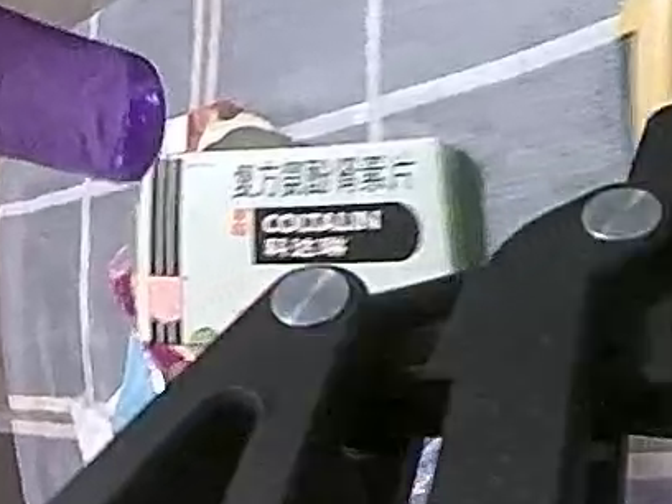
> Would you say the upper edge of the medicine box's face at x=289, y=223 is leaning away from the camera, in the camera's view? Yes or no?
Yes.
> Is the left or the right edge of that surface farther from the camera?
Left.
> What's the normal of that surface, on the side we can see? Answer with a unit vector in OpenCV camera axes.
x=-0.48, y=-0.17, z=-0.86
